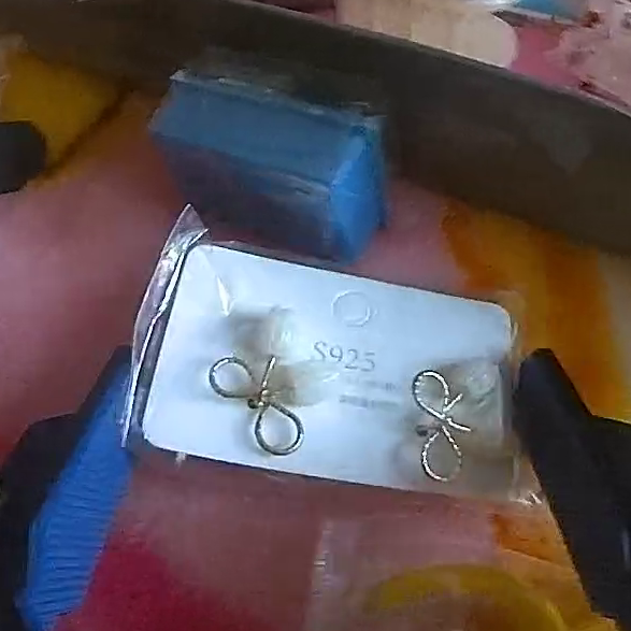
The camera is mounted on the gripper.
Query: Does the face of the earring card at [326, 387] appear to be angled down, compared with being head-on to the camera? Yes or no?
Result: no
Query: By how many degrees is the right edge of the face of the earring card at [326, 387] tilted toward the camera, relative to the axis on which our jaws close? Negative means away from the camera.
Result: -4
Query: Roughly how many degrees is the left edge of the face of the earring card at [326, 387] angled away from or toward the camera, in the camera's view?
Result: 4° toward
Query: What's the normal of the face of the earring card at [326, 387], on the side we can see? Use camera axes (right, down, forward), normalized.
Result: [0.06, -0.36, -0.93]
